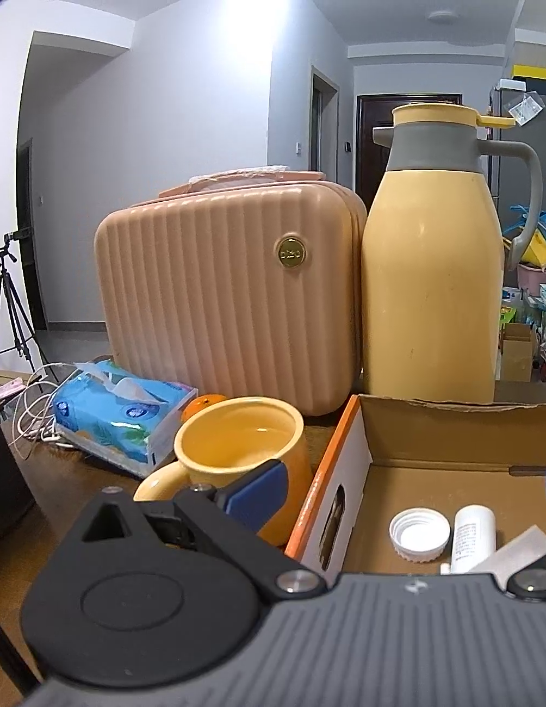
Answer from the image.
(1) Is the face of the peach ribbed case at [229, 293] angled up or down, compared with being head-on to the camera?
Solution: down
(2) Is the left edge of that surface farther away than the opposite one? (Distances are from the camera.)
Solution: yes
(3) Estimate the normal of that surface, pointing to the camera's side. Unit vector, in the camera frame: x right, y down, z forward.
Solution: [-0.35, 0.38, -0.85]
